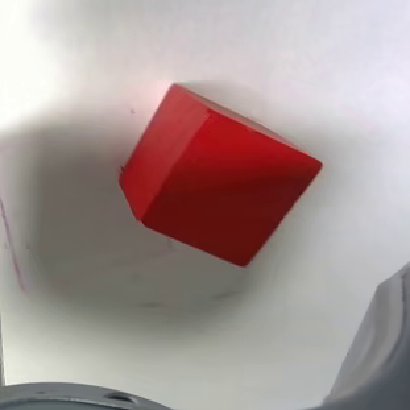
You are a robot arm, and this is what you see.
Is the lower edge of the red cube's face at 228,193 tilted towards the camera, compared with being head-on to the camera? no
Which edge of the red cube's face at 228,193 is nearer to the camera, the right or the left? left
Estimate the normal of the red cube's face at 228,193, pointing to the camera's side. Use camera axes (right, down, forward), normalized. x=0.34, y=0.39, z=-0.86
